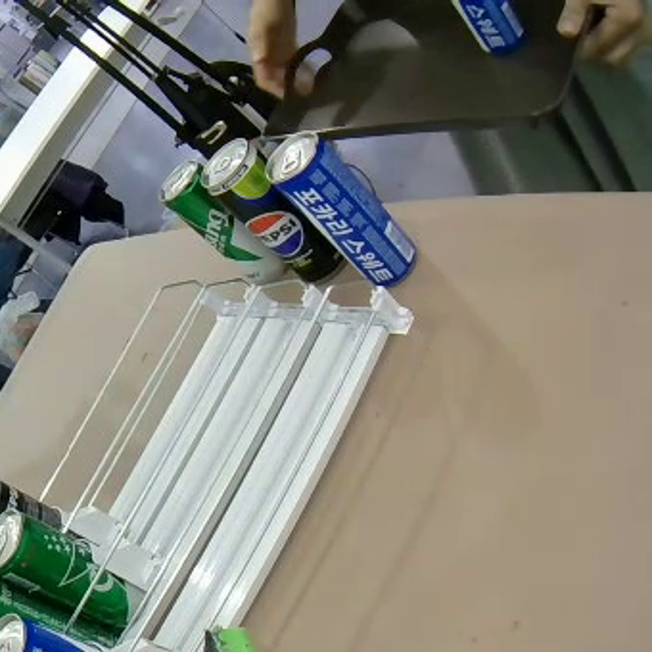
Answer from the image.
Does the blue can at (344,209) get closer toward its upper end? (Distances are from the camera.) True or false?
True

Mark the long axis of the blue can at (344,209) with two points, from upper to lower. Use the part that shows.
(281,144) and (405,277)

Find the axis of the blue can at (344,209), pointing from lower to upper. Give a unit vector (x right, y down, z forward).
[-0.60, -0.58, -0.54]

